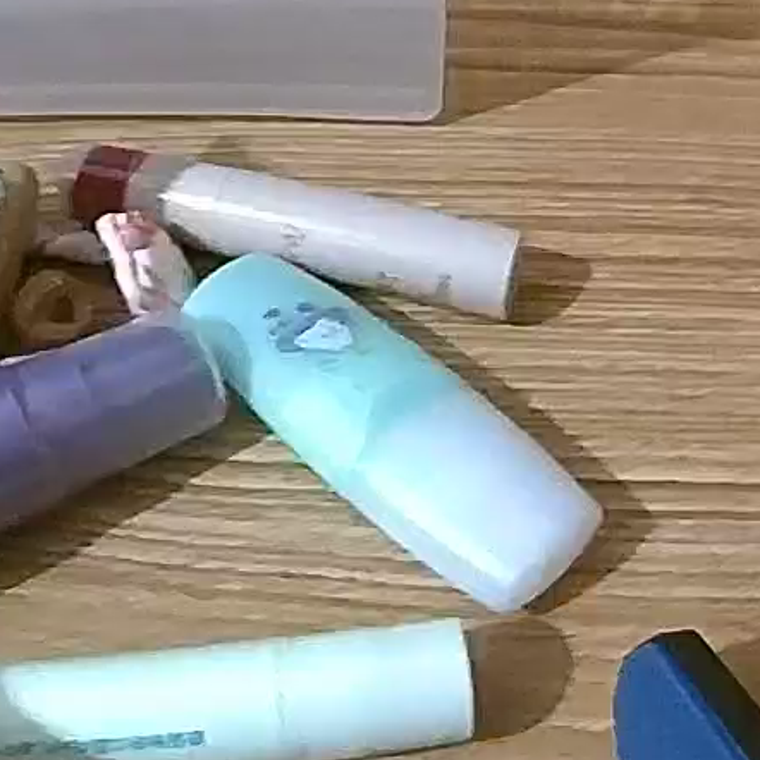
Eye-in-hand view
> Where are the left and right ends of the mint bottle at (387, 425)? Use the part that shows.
(209, 273) and (563, 577)
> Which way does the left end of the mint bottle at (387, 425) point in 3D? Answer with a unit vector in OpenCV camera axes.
x=-0.68, y=-0.56, z=0.48
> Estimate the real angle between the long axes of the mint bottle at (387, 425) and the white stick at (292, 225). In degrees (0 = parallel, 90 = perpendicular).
26°.
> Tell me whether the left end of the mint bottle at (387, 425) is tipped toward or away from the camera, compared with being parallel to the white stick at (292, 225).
Away.
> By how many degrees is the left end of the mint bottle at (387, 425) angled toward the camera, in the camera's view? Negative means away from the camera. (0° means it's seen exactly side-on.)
-28
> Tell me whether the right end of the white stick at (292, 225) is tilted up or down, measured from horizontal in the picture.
Down.
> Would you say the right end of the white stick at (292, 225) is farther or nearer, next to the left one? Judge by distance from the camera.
Nearer.
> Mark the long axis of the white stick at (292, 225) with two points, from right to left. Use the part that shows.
(519, 285) and (63, 169)
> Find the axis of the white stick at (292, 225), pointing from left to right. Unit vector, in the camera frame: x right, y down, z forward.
x=0.93, y=0.28, z=-0.22
